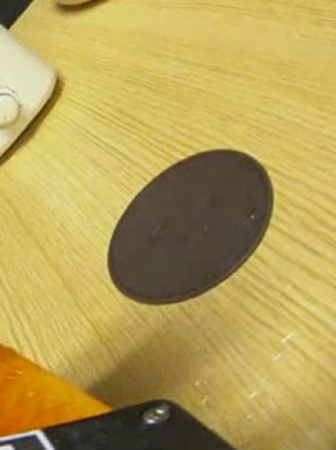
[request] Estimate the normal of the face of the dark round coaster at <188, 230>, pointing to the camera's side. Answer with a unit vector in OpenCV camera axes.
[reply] (-0.50, -0.50, -0.70)
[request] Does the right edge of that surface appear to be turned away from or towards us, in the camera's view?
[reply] towards
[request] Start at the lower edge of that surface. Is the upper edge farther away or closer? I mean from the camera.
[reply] farther away
